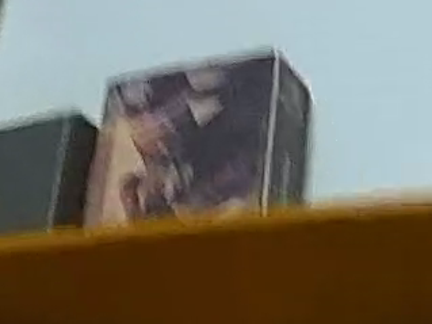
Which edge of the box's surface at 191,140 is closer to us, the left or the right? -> Right.
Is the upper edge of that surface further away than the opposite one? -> Yes.
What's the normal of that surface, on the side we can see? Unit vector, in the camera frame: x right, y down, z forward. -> (-0.47, -0.38, -0.79)
